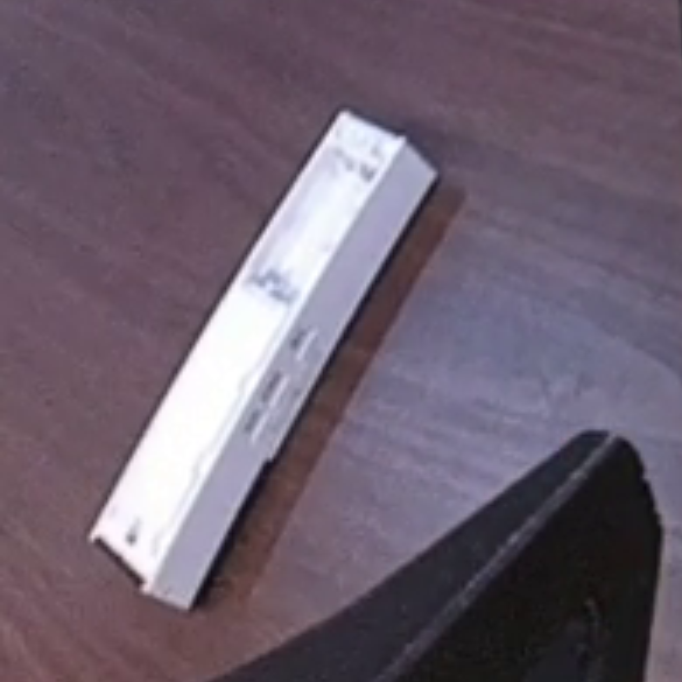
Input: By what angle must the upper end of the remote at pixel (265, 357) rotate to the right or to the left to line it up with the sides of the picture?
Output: turn it 28° left
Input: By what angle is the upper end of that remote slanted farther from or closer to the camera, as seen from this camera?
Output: 2° farther
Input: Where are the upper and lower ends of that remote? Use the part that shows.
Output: (392, 132) and (151, 594)
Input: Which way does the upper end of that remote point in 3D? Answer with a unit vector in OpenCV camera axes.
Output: [0.50, -0.86, 0.08]
